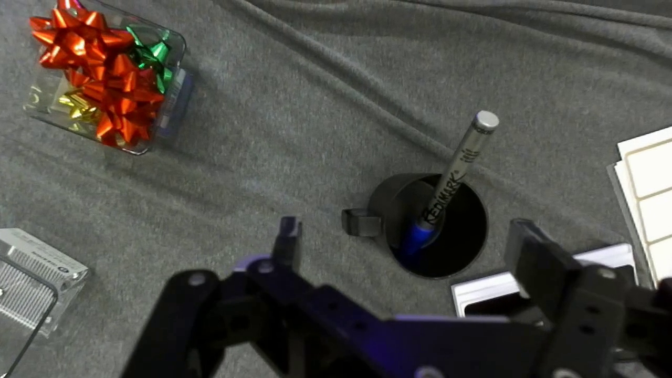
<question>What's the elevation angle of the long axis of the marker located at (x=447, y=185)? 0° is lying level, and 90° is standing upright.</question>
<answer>46 degrees</answer>
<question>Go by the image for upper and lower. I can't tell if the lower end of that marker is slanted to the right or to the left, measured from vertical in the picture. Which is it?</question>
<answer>left</answer>
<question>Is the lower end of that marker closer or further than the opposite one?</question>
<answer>further</answer>
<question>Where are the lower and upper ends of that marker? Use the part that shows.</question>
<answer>(x=407, y=254) and (x=491, y=112)</answer>
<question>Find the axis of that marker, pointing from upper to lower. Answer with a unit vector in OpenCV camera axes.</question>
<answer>x=-0.16, y=0.64, z=0.75</answer>
